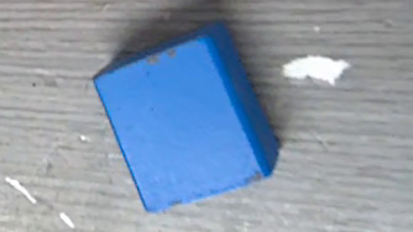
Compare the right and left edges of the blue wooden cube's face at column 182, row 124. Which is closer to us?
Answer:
Right.
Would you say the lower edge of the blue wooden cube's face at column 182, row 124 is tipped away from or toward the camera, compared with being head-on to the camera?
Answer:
Away.
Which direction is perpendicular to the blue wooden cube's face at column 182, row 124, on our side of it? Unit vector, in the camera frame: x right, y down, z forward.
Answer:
x=-0.22, y=0.28, z=-0.94
